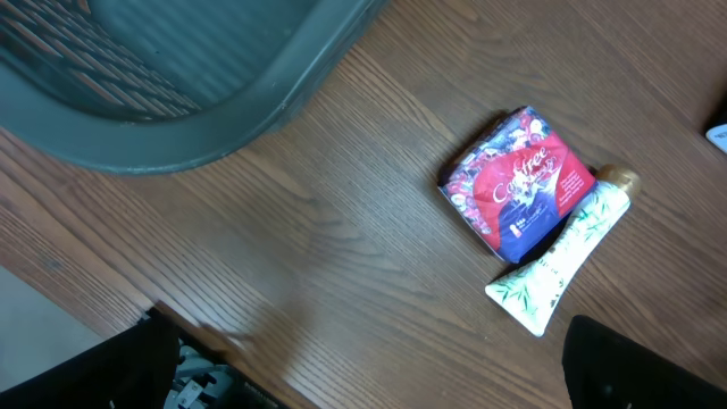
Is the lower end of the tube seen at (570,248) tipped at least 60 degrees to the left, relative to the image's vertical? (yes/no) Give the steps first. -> Ends: lower (514,318); upper (632,171)
Result: No
